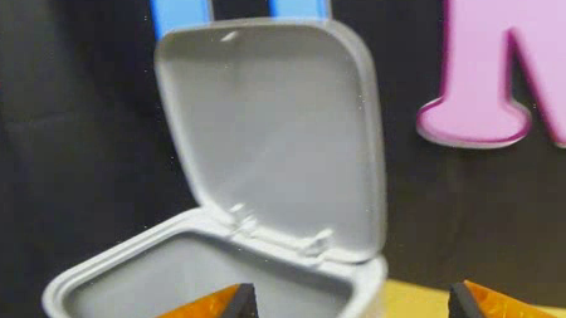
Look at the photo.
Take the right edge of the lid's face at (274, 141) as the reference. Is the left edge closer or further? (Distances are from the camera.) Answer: further
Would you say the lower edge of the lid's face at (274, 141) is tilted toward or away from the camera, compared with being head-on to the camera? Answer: away
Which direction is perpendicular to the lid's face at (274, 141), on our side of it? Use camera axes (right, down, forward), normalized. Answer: (-0.59, 0.43, -0.68)
